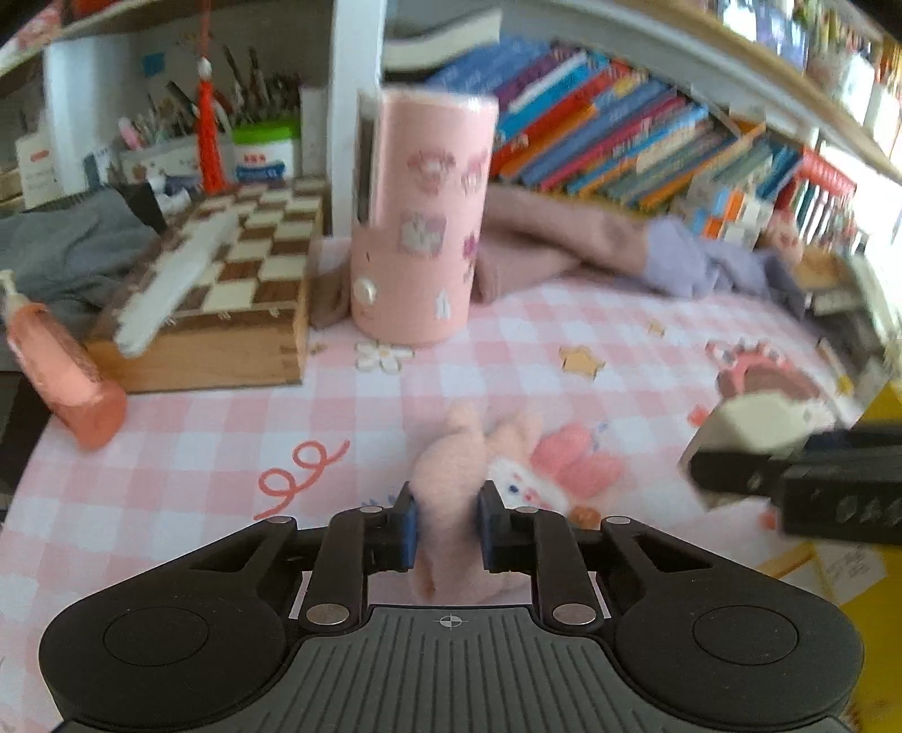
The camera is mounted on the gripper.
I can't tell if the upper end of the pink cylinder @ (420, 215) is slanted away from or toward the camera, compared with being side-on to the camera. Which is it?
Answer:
Toward the camera
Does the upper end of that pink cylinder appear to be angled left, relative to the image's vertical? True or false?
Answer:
False
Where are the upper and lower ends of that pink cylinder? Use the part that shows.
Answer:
(444, 89) and (400, 344)
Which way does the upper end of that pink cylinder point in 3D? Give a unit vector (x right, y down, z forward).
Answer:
(0.18, -0.75, -0.64)
